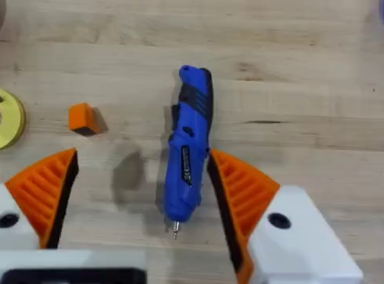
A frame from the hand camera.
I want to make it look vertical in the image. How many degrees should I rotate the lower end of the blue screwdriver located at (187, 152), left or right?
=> turn it right by 9°
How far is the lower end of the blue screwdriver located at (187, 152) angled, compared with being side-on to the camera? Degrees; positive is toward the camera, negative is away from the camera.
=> 5
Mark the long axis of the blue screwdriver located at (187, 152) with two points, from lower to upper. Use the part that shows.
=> (174, 238) and (200, 66)
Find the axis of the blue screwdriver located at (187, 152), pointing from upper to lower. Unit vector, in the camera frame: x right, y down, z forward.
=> x=-0.15, y=0.98, z=-0.12
